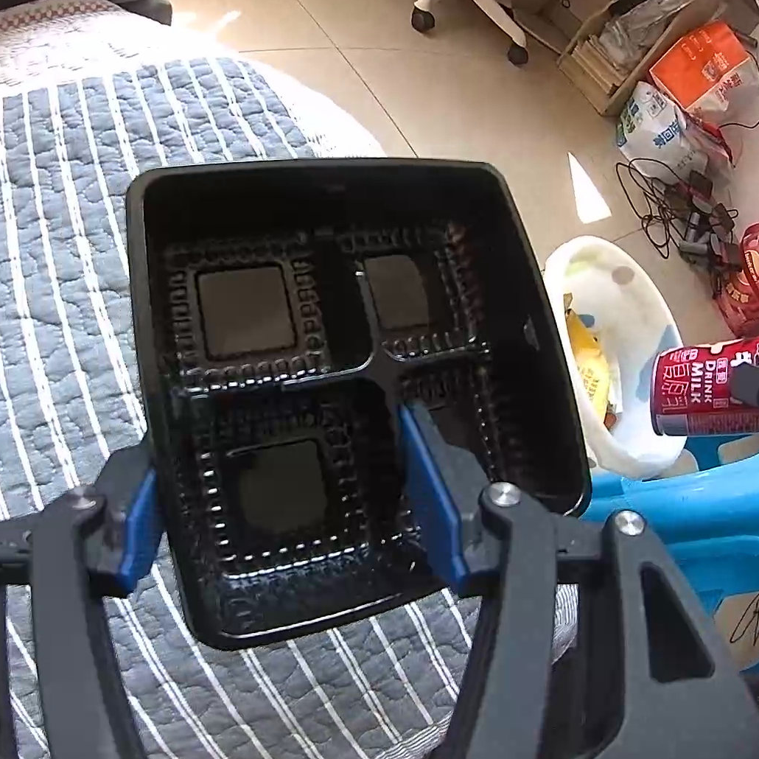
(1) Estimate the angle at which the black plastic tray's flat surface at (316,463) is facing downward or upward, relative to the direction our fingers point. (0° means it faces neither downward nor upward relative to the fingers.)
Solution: Up by 31°.
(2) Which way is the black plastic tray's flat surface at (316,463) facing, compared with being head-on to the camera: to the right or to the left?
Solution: Right.
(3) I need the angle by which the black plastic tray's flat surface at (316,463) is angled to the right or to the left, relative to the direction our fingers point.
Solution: Right by 10°.
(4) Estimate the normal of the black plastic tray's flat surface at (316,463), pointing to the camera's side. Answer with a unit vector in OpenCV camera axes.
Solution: (0.35, -0.09, -0.93)
